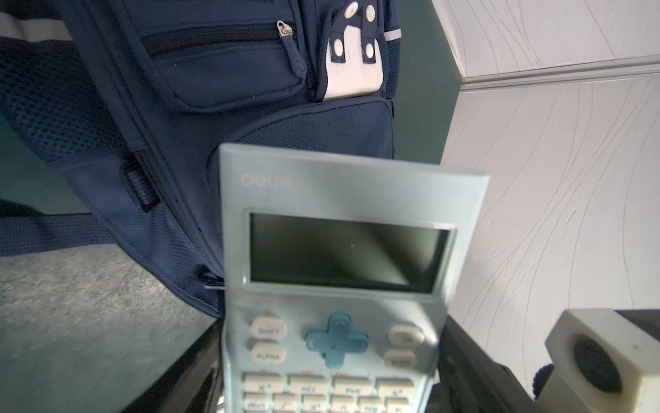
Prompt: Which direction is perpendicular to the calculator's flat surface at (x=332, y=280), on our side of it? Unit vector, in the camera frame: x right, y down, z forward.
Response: [0.05, 0.27, -0.96]

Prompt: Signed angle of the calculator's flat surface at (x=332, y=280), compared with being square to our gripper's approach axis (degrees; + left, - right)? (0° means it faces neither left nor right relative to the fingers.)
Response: -1

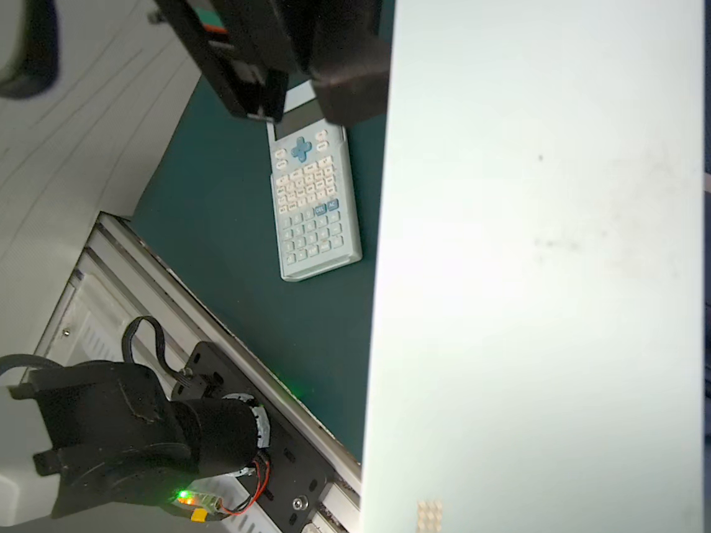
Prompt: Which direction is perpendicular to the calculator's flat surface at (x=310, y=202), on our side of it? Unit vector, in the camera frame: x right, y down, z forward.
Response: [-0.61, -0.25, -0.75]

